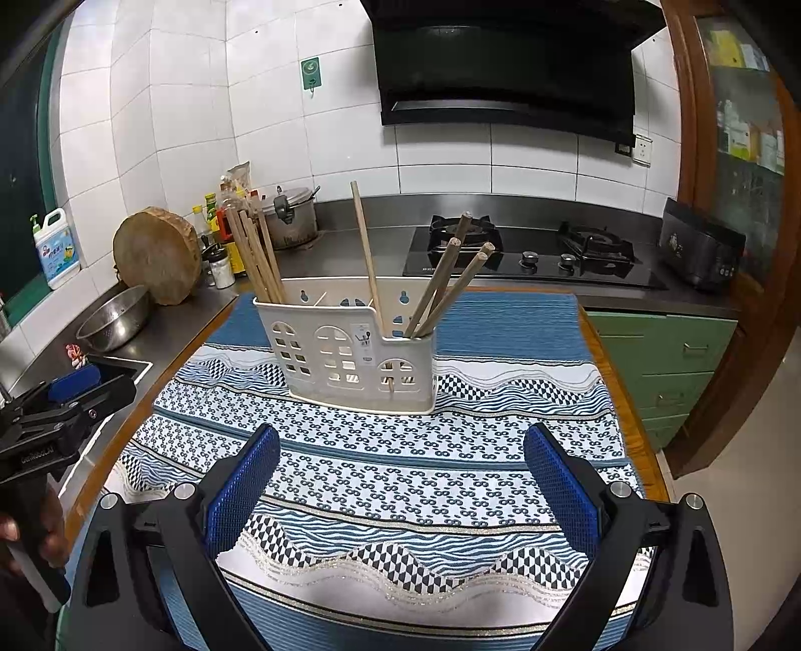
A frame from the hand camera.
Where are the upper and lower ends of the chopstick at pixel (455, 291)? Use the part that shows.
(492, 244) and (417, 338)
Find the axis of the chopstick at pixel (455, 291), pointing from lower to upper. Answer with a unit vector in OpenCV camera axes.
[0.27, -0.44, -0.86]
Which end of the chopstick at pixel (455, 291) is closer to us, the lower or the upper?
Upper
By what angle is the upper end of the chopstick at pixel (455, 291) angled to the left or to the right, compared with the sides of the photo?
38 degrees right
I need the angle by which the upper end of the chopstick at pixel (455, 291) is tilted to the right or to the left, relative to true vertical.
26 degrees right
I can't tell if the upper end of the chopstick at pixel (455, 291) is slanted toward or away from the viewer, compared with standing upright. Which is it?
Toward
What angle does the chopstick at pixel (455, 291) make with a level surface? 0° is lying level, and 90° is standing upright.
55 degrees
